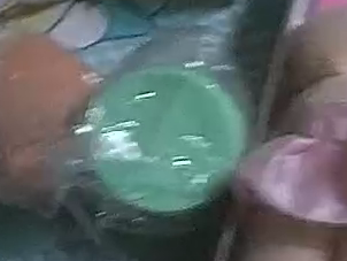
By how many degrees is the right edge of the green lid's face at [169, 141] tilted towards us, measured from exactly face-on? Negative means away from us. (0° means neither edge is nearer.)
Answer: -13
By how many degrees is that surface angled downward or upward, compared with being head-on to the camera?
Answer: 3 degrees downward
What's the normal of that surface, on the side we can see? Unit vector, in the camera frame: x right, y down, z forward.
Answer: x=0.24, y=0.03, z=-0.97
